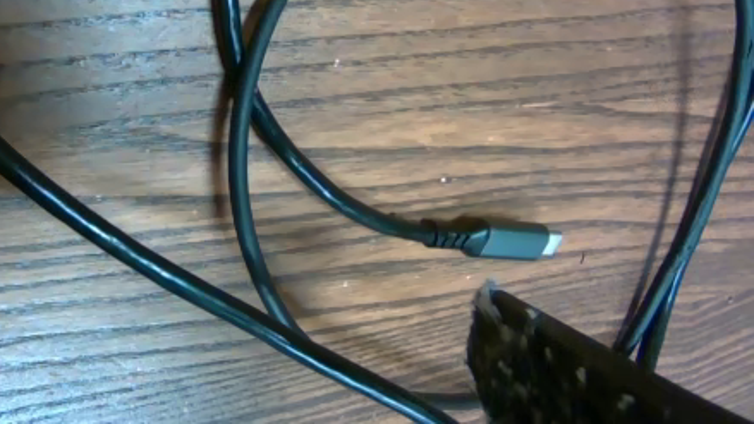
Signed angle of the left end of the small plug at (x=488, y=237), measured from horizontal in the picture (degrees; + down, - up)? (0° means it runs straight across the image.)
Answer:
-5
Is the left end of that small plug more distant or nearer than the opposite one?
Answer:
Nearer
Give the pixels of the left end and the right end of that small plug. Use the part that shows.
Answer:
(x=423, y=231) and (x=560, y=244)
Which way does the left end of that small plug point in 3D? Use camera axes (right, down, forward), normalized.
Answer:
[-0.87, -0.07, -0.49]
